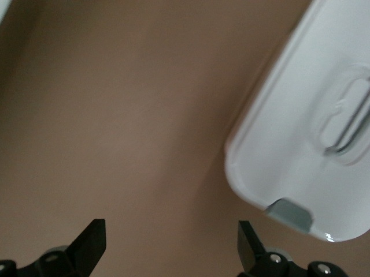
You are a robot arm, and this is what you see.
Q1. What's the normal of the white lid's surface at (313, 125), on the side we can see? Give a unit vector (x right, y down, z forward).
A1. x=0.05, y=0.11, z=-0.99

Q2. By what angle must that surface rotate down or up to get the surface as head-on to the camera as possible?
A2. turn it 4° up

